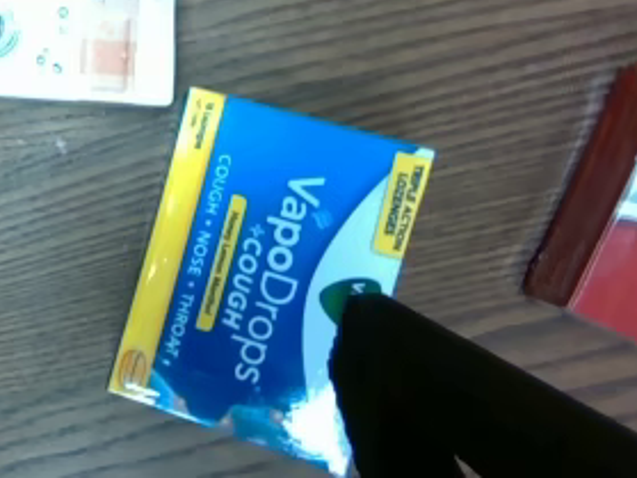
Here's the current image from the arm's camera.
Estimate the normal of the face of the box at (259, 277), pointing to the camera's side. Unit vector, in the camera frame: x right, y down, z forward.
[0.16, 0.13, -0.98]
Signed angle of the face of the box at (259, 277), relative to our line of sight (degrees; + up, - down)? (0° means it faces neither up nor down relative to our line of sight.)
-10
